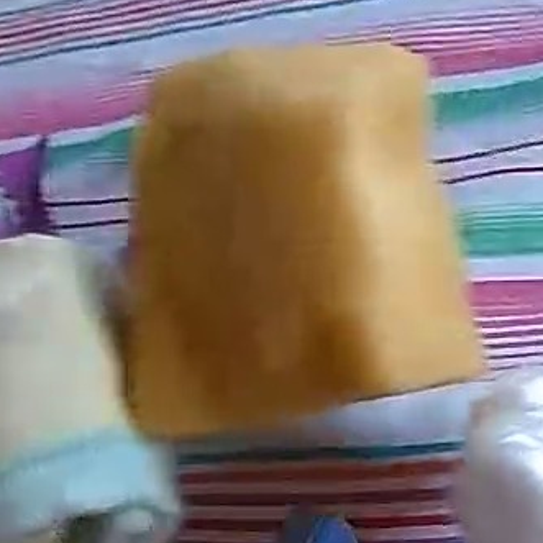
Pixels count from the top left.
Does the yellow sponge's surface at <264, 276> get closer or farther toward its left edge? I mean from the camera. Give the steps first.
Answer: Normal (right, down, forward): [-0.56, -0.06, -0.83]
Result: Farther.
